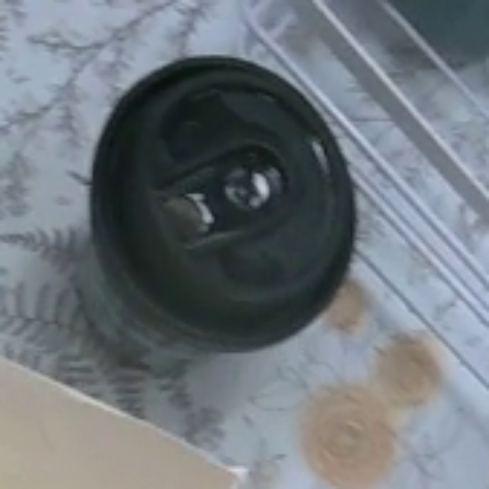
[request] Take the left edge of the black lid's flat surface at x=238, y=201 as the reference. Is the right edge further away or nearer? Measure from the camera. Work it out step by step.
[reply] Normal (right, down, forward): x=0.31, y=-0.32, z=-0.90
Result: Further away.
